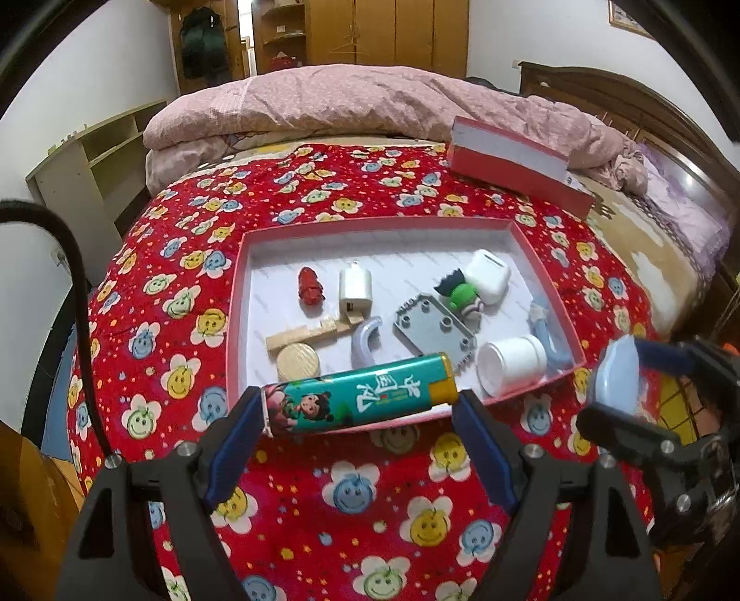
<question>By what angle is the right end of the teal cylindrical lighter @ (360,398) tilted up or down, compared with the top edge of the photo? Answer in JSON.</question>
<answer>{"direction": "up", "degrees": 13}</answer>
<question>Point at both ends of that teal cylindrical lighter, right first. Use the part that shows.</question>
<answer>(454,373) and (265,416)</answer>
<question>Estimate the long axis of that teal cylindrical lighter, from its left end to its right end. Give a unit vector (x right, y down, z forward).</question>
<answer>[0.97, -0.19, 0.15]</answer>
